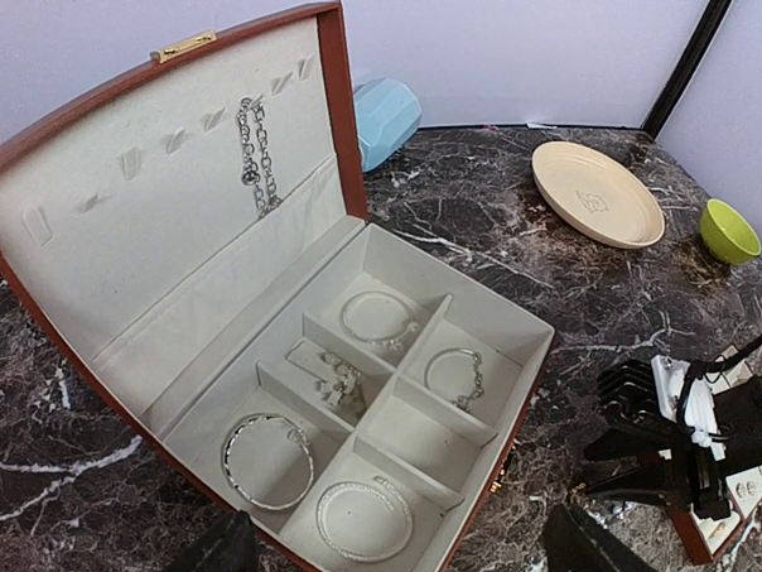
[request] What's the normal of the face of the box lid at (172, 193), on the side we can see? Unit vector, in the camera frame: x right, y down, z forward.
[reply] [0.84, 0.32, -0.43]
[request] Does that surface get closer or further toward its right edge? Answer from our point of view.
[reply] further
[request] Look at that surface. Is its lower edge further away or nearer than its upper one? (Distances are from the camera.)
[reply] further away
